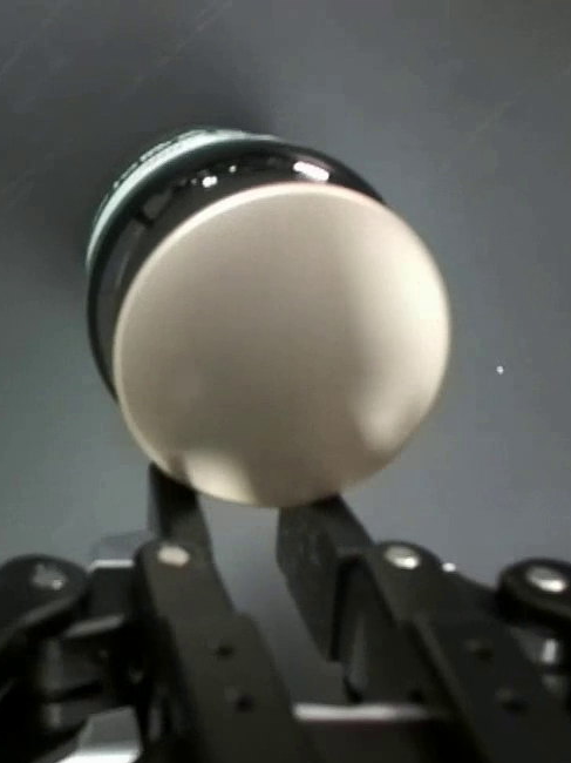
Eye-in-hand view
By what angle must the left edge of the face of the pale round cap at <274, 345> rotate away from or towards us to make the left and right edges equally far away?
Turn it 12 degrees away from us.
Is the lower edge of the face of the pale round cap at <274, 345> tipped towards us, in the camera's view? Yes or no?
No.
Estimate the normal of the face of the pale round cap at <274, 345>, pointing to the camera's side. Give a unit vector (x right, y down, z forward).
(0.21, 0.31, -0.93)
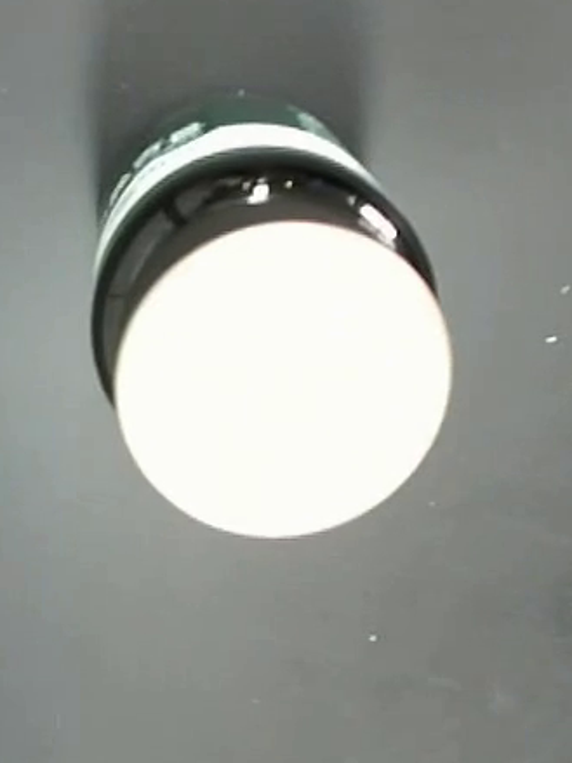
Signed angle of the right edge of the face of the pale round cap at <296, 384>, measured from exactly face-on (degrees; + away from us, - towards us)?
3
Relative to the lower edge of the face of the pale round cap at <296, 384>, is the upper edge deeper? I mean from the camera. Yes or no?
No.
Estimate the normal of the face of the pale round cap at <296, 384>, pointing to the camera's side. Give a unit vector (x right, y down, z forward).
(0.04, 0.30, -0.95)
